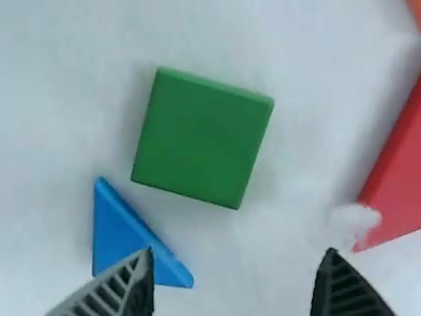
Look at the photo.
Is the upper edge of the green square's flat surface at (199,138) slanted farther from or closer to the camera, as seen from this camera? Closer to the camera
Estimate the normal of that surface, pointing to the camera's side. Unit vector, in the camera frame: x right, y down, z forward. (0.00, 0.30, -0.96)
